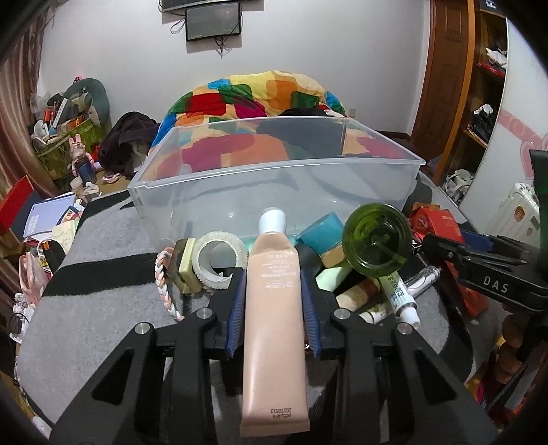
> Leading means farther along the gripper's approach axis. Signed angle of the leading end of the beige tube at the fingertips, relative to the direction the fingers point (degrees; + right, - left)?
0
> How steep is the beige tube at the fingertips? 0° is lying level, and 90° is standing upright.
2 degrees.
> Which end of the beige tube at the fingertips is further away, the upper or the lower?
Upper.
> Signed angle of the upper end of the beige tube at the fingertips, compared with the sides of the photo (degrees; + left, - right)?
1
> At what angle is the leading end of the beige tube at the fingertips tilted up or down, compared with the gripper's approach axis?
Up by 23 degrees.
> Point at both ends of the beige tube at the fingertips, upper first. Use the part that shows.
(272,208) and (276,438)
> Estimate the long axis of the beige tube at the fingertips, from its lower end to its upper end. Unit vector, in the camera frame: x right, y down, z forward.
x=-0.01, y=-0.62, z=0.78
